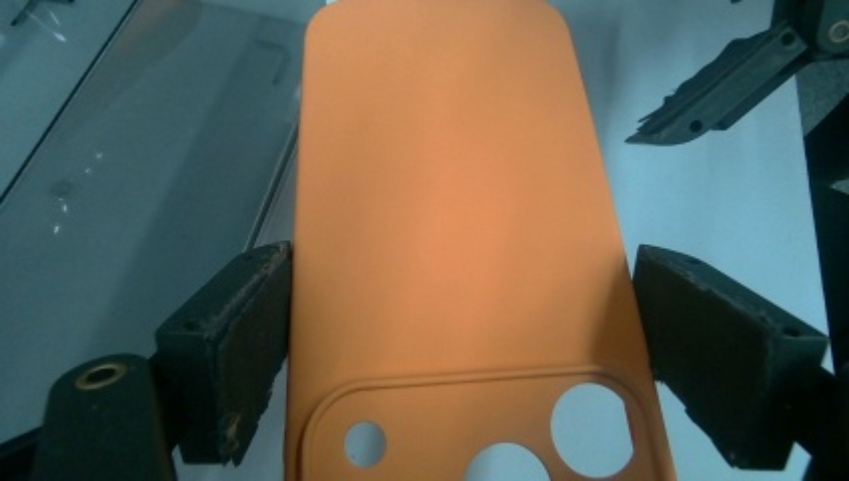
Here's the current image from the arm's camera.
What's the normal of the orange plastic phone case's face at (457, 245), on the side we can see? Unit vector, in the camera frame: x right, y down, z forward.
(0.03, -0.36, -0.93)
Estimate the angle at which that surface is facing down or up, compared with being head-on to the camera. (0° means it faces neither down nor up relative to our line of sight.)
up by 21 degrees
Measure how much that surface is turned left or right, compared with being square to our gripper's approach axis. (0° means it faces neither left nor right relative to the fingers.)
right by 2 degrees
